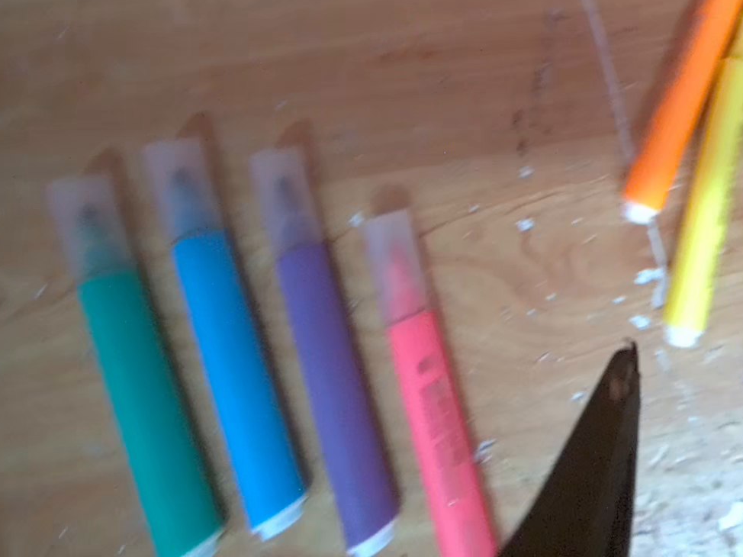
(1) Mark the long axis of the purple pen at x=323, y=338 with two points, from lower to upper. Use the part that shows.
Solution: x=380, y=549 and x=271, y=149
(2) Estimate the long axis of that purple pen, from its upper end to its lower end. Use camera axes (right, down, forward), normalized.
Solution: x=0.33, y=0.94, z=-0.07
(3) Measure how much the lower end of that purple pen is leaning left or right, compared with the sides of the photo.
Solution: 15 degrees right.
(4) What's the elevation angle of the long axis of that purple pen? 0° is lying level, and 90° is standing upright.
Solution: 1 degree.
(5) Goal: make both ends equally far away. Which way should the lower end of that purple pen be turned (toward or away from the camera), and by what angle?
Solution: Turn it 1 degree away from the camera.
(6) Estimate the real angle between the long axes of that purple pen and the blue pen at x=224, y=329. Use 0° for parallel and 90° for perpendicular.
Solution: 3 degrees.
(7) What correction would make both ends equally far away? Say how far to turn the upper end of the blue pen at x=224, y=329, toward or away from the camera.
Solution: Turn it 7 degrees toward the camera.
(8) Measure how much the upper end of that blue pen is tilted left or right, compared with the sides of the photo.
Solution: 16 degrees left.
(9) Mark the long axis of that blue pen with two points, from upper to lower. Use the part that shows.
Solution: x=169, y=139 and x=282, y=531
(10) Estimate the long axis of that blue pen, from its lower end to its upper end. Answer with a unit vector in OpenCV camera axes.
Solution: x=-0.37, y=-0.92, z=0.10
